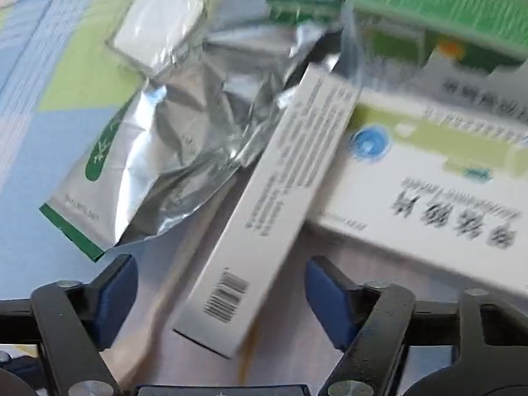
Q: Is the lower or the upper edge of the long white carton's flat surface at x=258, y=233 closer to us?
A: Lower
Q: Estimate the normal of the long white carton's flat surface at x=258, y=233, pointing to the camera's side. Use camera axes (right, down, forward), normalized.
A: [0.07, -0.23, -0.97]
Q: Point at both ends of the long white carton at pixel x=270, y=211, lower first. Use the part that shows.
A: x=201, y=345 and x=334, y=75
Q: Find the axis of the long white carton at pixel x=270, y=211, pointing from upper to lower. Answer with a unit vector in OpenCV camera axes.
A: [-0.43, 0.87, -0.24]
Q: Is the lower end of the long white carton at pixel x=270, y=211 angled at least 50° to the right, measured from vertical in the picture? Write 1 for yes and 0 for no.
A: 0
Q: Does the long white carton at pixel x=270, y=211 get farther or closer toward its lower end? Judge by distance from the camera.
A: Closer
